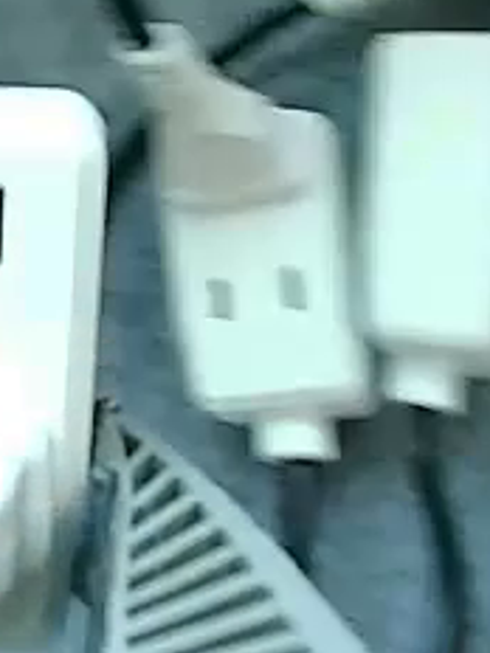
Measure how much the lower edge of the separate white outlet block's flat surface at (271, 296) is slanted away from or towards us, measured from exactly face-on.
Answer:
5° towards us.
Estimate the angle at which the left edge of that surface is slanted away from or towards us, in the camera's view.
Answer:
16° away from us.
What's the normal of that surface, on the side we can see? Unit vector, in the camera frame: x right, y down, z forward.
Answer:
(-0.30, -0.06, -0.95)
